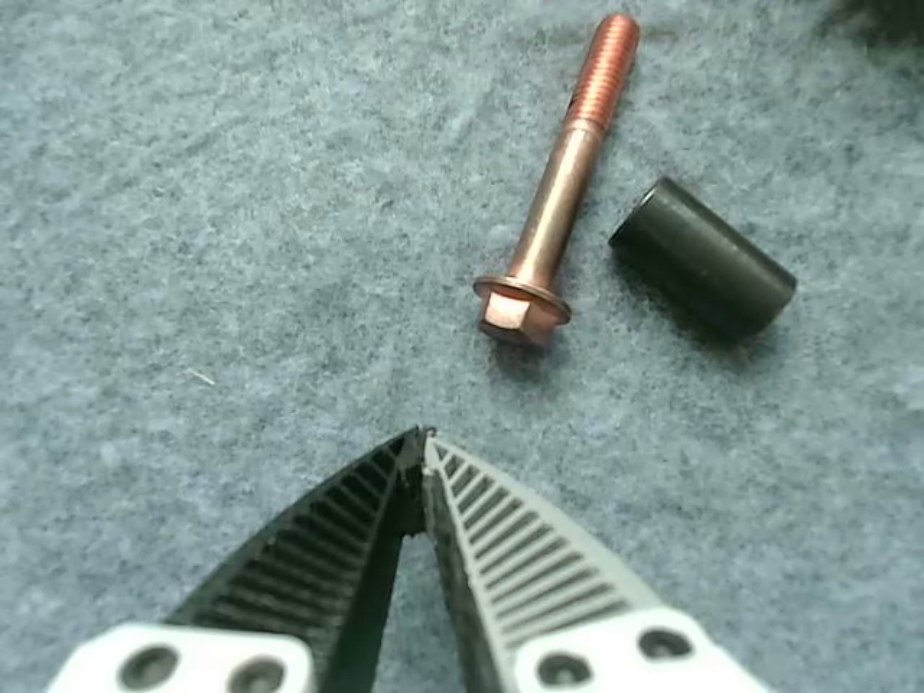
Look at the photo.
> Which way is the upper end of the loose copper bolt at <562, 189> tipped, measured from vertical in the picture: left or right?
Right.
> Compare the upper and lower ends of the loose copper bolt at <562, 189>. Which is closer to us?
Lower.
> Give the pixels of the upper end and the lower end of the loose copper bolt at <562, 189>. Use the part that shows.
<625, 15> and <507, 340>
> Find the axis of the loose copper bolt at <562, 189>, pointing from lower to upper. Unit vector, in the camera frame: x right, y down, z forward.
(0.34, -0.91, 0.21)
